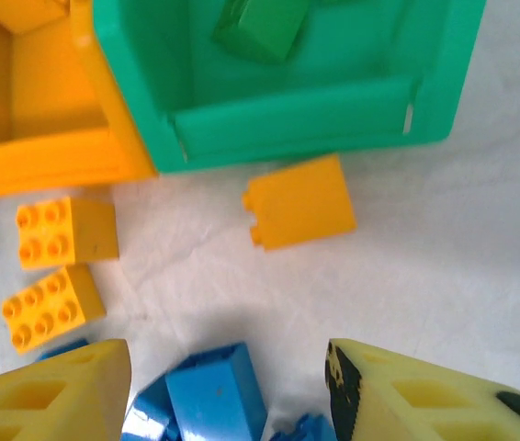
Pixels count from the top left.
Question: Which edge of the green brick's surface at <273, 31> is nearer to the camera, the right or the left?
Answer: Left.

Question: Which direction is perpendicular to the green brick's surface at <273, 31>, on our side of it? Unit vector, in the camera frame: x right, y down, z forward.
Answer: x=0.49, y=0.30, z=-0.82

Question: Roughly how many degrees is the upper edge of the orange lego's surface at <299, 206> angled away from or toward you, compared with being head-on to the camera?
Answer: Away by 4 deg.

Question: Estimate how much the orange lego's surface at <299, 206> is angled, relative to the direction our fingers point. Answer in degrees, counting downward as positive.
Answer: -28

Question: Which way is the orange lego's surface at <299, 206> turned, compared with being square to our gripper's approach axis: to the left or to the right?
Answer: Left.

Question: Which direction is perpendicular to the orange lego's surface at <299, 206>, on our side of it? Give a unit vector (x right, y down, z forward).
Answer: x=-0.16, y=-0.03, z=-0.99

